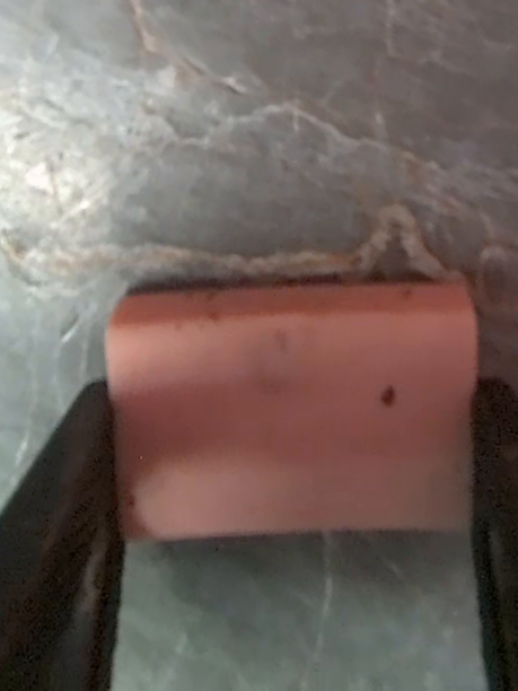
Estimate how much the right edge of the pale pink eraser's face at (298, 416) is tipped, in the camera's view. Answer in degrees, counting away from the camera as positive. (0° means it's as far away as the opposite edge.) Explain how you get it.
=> Normal (right, down, forward): [-0.05, 0.40, -0.91]
Result: 0
